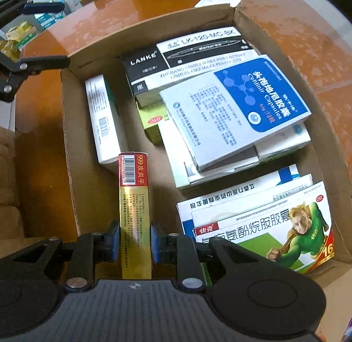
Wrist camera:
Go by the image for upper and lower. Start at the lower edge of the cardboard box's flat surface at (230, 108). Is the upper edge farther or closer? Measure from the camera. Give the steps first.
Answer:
Normal (right, down, forward): x=-0.12, y=-0.22, z=-0.97
Result: farther
